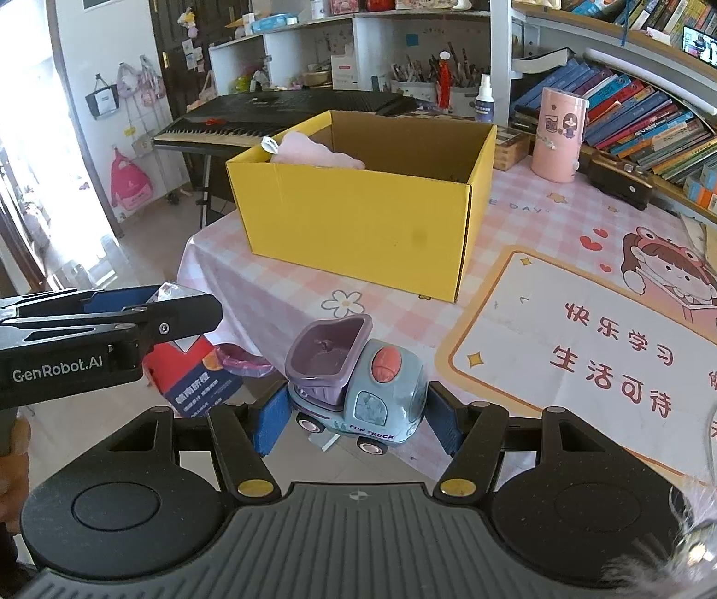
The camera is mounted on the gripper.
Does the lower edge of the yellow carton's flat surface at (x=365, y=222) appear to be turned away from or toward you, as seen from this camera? away
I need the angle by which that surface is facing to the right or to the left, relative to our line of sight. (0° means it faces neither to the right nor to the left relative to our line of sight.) left by 28°
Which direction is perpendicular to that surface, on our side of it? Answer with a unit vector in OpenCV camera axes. x=-0.42, y=0.65, z=-0.63
